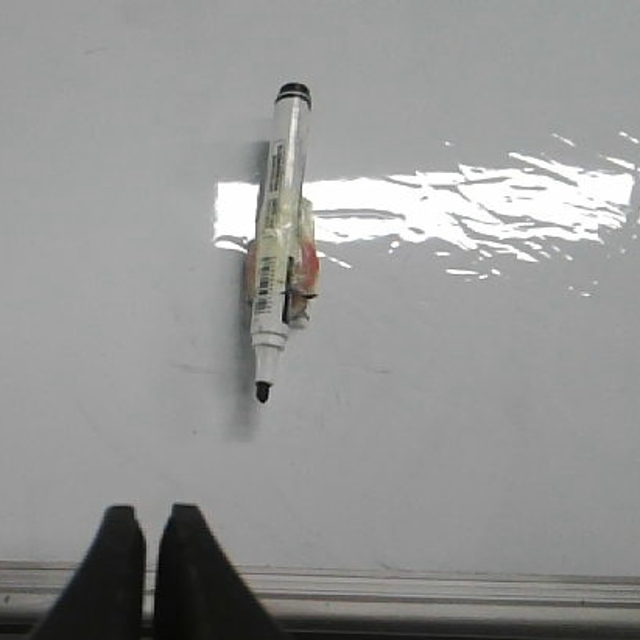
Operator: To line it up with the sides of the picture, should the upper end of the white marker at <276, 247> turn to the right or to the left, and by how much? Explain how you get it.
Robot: Ends: upper <292, 83>; lower <262, 401>
Result: Turn it to the left by 5°.
